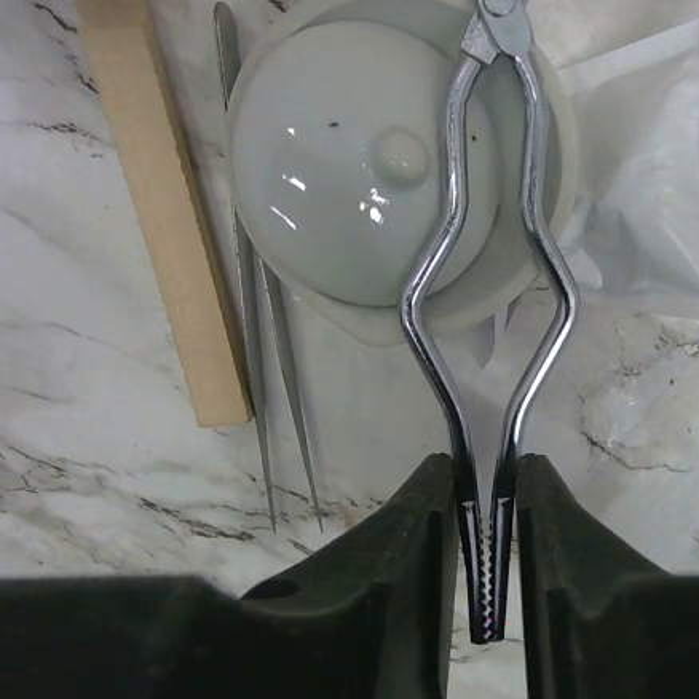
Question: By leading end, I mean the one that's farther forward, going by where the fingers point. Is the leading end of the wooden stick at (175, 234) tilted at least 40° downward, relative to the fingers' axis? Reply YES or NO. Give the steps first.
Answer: Ends: upper (106, 0); lower (232, 425)
Axis, lower to upper (right, down, forward): [-0.20, -0.95, -0.24]
Fingers: [0.16, -0.73, 0.67]
Result: NO

